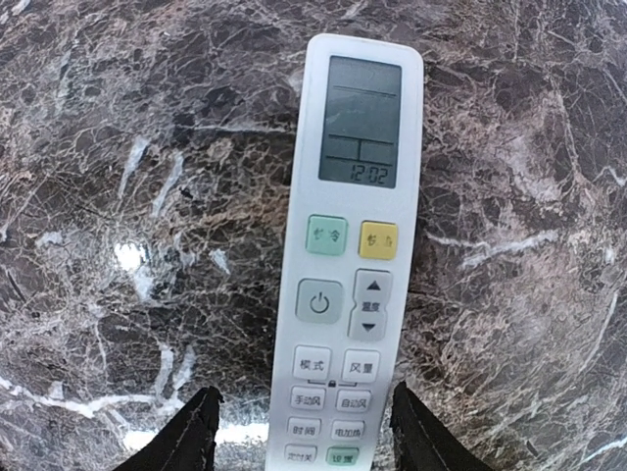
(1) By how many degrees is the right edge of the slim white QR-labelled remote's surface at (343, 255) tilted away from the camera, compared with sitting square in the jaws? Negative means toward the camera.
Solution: 0
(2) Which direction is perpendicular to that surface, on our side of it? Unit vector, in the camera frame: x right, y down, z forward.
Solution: [0.03, 0.02, -1.00]
